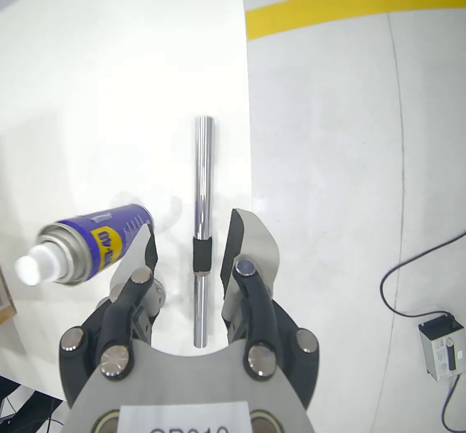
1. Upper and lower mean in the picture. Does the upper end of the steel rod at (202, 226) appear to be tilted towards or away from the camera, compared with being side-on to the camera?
towards the camera
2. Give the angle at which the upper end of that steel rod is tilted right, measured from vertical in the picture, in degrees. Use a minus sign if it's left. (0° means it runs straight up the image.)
1
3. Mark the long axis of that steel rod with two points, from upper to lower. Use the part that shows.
(205, 115) and (199, 348)
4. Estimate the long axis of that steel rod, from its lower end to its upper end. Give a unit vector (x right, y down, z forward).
(0.05, -0.97, -0.22)
